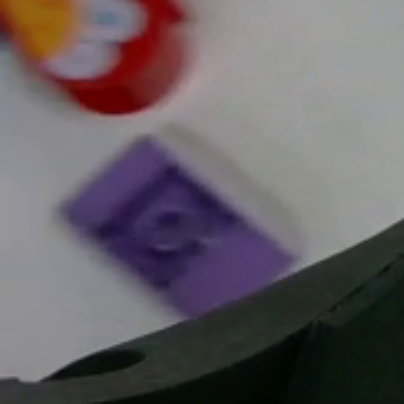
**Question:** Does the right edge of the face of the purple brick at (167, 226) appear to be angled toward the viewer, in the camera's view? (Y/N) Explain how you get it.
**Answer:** Normal (right, down, forward): x=-0.22, y=-0.17, z=-0.96
Result: Y

